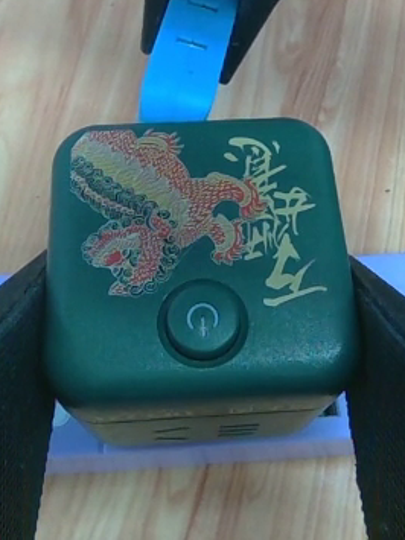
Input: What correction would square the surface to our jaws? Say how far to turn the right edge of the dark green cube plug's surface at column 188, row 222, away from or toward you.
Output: turn it toward me by 2 degrees
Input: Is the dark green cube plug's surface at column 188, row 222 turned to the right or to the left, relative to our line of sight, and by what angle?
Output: 0 degrees
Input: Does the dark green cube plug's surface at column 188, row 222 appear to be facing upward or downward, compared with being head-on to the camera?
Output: upward
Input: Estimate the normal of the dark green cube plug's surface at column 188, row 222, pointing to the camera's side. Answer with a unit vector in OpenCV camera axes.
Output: x=0.02, y=-0.30, z=-0.95
